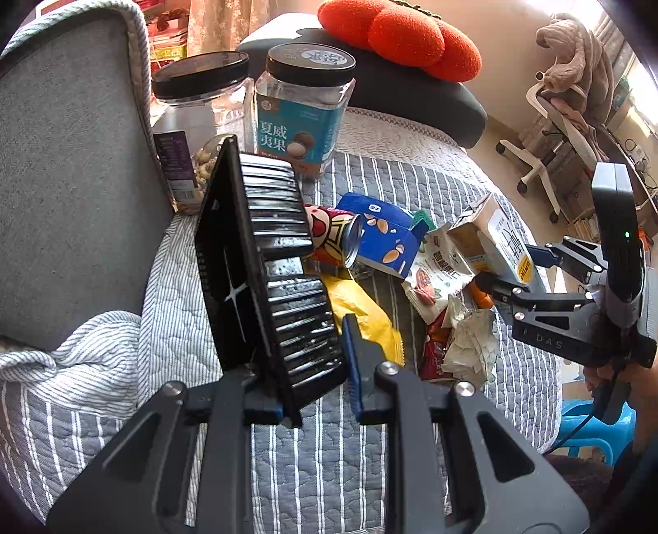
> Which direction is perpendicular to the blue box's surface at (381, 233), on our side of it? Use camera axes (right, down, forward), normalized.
(-0.22, -0.40, -0.89)
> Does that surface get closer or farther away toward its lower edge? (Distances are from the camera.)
closer
